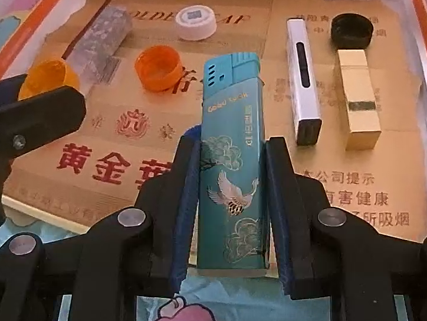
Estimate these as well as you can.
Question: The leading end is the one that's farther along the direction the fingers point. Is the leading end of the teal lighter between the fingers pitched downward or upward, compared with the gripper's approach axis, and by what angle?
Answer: 39 deg upward

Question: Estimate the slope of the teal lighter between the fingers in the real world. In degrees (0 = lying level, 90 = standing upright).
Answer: 10 deg

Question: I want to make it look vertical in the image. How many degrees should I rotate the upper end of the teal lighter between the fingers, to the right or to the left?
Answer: 0 deg

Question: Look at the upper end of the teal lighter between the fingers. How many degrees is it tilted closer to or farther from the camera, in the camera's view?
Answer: 20 deg farther from the camera

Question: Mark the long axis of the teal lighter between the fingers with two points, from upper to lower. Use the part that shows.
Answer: (232, 53) and (230, 274)

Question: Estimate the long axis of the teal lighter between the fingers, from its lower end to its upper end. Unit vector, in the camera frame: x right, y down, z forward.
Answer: (0.03, -0.95, 0.32)

